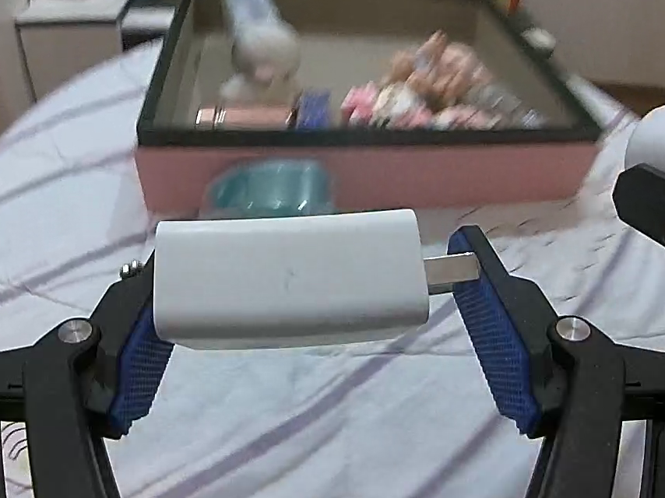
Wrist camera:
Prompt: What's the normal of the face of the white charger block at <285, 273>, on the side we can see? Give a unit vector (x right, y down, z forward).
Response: (0.05, -0.22, -0.97)

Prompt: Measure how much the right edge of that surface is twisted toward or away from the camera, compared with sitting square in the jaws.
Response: 0°.

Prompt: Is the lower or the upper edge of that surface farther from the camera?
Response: The upper edge.

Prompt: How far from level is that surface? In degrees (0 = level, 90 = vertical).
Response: 25°.

